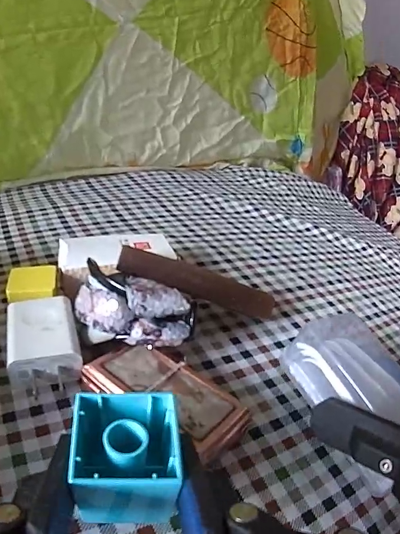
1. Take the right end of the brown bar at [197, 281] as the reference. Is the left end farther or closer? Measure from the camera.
closer
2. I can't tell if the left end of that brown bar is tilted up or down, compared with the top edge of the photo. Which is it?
up
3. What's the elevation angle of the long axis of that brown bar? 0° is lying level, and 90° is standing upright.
15°
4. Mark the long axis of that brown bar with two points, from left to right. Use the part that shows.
[119, 255] and [272, 311]
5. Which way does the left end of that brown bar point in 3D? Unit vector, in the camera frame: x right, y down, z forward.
x=-0.91, y=-0.33, z=-0.27
